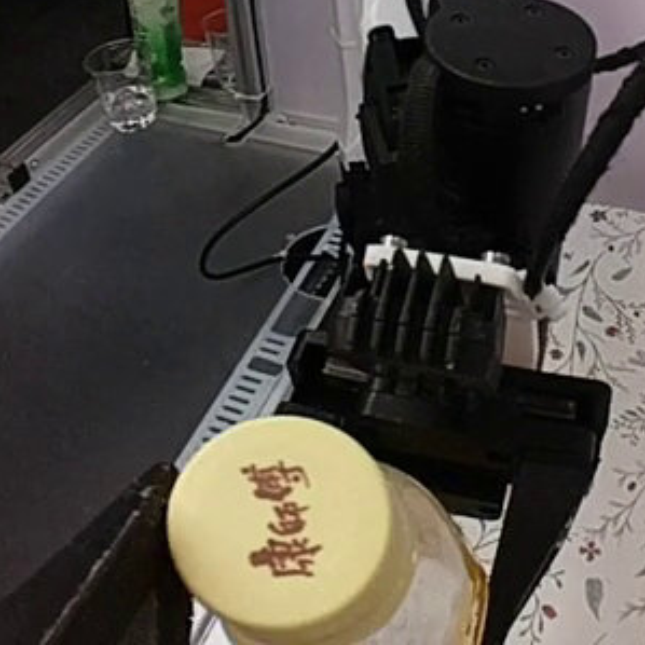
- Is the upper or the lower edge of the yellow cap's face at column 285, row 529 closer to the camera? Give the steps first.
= Normal (right, down, forward): [-0.23, -0.41, -0.88]
Result: Lower
